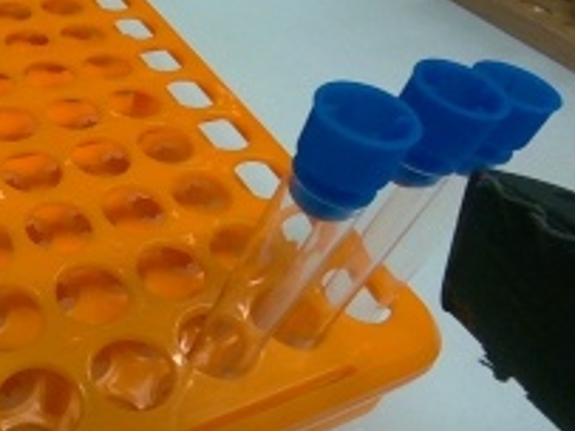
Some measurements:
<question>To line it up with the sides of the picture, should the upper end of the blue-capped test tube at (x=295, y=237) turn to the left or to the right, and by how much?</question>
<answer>turn it 32° left</answer>
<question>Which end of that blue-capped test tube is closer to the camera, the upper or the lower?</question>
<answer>upper</answer>
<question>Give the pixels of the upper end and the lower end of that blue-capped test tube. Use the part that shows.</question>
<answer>(x=384, y=92) and (x=208, y=376)</answer>
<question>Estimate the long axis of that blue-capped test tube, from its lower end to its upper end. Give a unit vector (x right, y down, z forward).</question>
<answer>[0.35, -0.62, -0.71]</answer>
